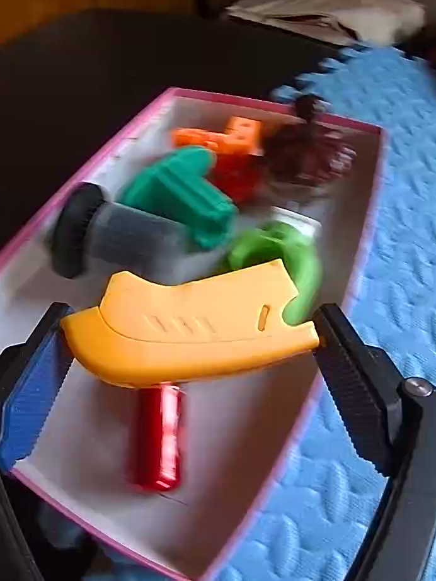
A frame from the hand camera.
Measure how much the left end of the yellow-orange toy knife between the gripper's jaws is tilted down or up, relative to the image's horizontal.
10 deg down
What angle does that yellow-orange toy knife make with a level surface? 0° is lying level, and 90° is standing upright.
7 deg
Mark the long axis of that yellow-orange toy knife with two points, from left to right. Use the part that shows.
(64, 348) and (312, 305)
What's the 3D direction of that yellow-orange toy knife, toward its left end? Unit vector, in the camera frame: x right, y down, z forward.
[-0.97, 0.17, -0.19]
